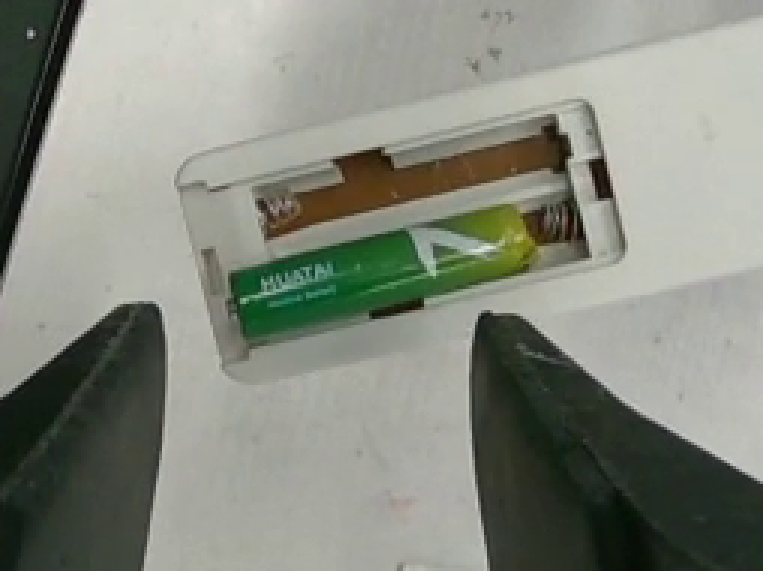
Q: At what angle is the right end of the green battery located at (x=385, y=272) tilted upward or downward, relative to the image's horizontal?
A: Up by 14°.
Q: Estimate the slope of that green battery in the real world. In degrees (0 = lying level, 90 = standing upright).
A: 17°.
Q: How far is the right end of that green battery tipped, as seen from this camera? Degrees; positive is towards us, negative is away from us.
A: 2
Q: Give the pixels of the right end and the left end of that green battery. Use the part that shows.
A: (x=534, y=234) and (x=236, y=310)
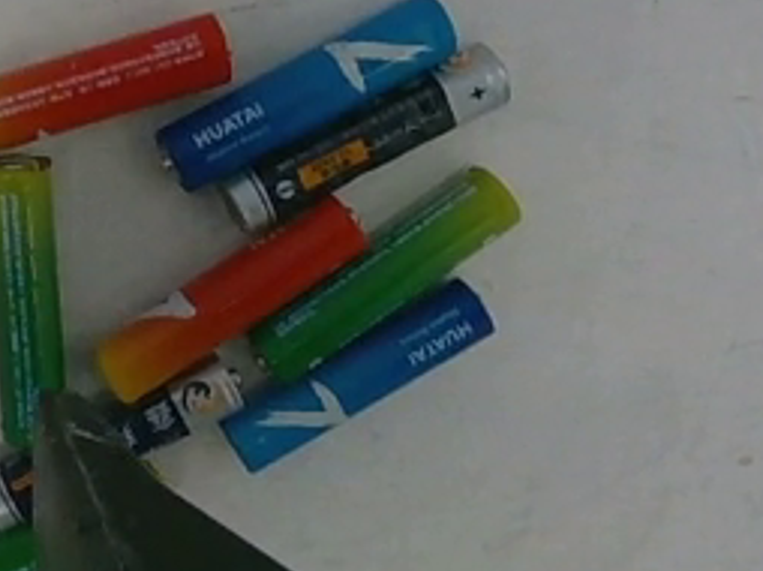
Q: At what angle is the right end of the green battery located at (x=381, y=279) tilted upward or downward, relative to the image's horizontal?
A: Up by 37°.
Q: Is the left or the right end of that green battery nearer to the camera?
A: Left.
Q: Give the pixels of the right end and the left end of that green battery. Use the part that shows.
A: (x=505, y=186) and (x=264, y=367)
